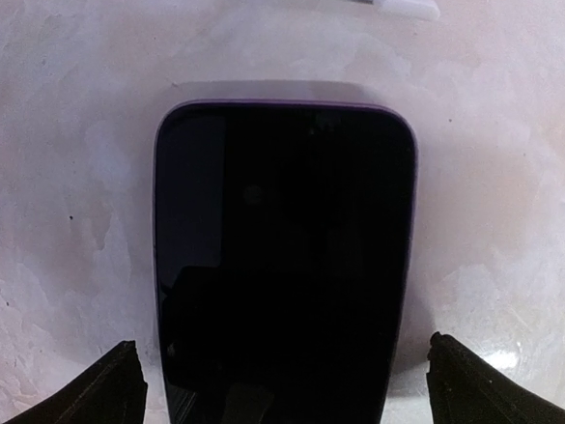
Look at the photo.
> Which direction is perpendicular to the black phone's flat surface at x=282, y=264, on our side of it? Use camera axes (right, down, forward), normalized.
[-0.08, 0.15, -0.99]
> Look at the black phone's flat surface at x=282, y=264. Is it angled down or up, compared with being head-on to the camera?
down
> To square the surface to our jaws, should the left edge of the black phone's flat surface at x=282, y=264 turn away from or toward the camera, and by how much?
turn it 5 degrees toward the camera
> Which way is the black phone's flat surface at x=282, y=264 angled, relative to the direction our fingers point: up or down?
up
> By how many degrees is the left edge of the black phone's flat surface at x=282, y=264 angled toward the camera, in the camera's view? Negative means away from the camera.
-5
